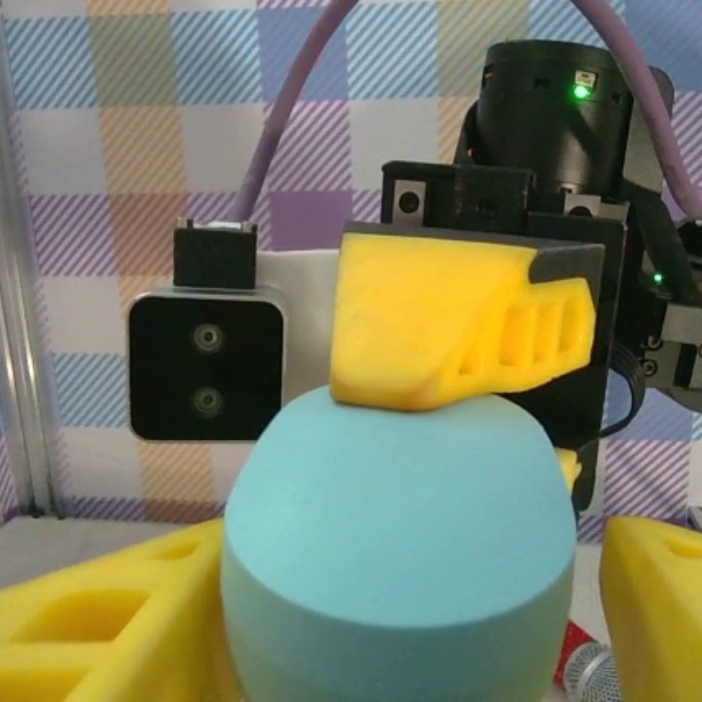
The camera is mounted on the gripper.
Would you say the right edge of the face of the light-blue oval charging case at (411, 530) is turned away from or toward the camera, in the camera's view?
away

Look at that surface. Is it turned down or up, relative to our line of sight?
up

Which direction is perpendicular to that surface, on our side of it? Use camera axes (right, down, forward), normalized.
[0.08, -0.90, -0.44]

